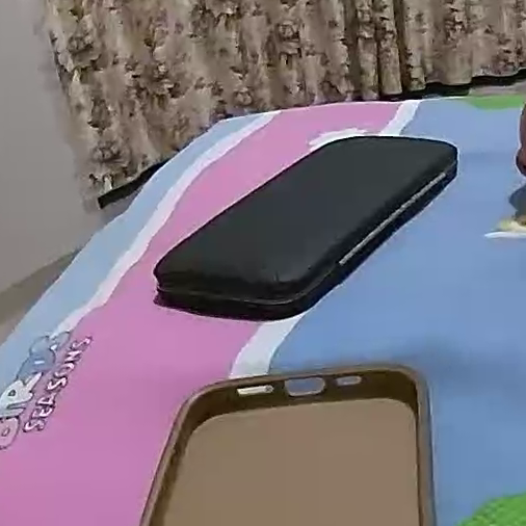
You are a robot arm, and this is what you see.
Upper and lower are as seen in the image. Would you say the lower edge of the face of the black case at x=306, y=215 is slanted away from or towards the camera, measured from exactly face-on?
Towards
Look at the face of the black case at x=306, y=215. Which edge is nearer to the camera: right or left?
Right
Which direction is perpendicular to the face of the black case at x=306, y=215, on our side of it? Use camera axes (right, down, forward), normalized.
(-0.23, -0.86, -0.45)
